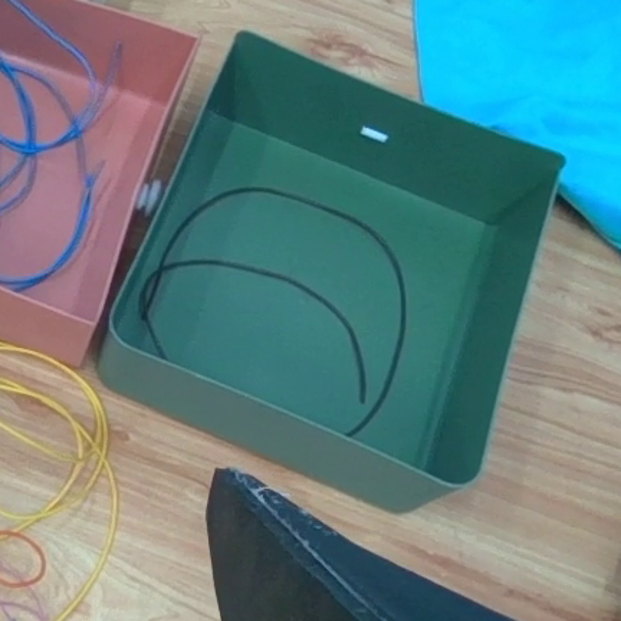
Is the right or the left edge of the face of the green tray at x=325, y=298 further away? The right edge.
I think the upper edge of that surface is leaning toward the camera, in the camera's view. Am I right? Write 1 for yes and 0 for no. 0
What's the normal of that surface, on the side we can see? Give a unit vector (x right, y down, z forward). [0.33, -0.44, -0.83]
